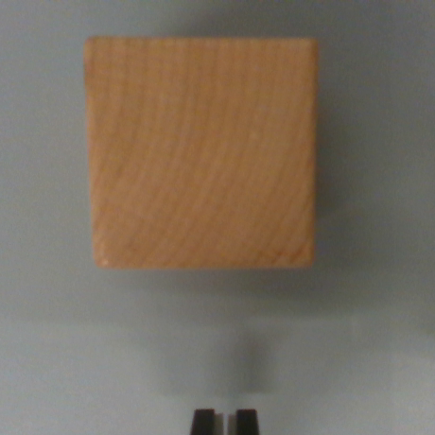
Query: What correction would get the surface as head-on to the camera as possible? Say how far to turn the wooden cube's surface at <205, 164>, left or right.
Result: Turn it right by 1 degree.
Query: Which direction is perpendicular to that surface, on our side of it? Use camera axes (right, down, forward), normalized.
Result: (0.01, 0.10, -1.00)
